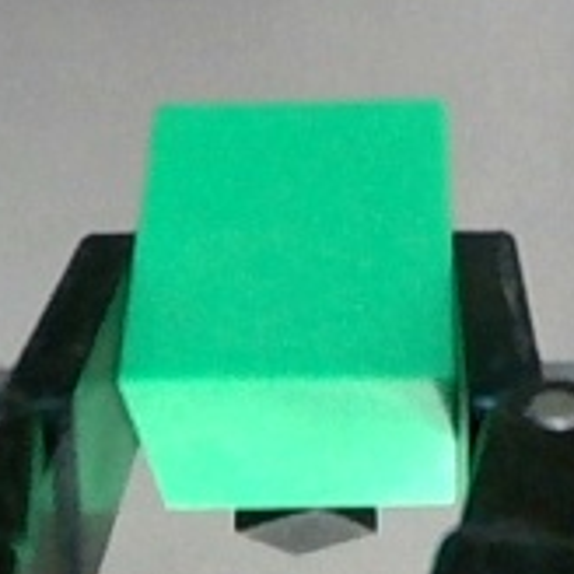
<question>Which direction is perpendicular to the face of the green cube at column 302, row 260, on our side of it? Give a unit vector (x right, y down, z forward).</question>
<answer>x=-0.10, y=-0.47, z=-0.88</answer>
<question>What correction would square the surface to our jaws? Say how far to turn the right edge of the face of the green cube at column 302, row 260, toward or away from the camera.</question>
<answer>turn it away from the camera by 2 deg</answer>
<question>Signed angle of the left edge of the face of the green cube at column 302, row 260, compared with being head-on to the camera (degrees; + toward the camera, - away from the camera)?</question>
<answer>-6</answer>
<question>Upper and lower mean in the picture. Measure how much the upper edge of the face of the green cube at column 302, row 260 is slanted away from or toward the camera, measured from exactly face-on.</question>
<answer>away from the camera by 29 deg</answer>
